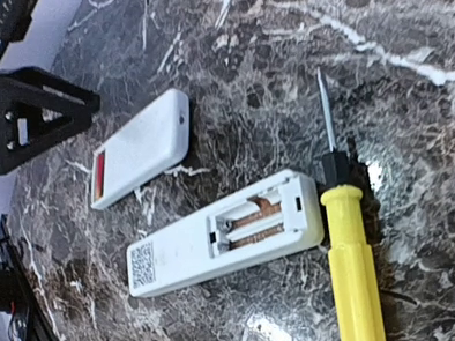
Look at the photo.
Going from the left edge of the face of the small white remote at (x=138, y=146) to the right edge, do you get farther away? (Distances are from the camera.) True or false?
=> False.
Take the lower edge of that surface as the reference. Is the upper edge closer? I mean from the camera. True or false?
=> False.
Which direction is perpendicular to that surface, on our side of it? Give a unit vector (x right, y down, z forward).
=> (-0.72, -0.21, -0.67)
